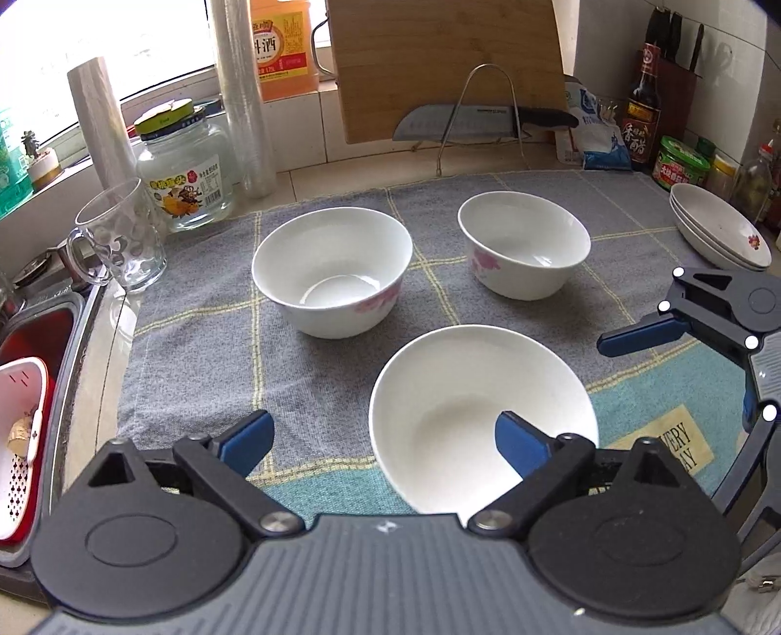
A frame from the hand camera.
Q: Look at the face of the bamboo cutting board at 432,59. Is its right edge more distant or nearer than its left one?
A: more distant
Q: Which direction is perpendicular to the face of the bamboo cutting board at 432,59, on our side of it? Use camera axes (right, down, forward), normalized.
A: [0.34, 0.42, -0.84]
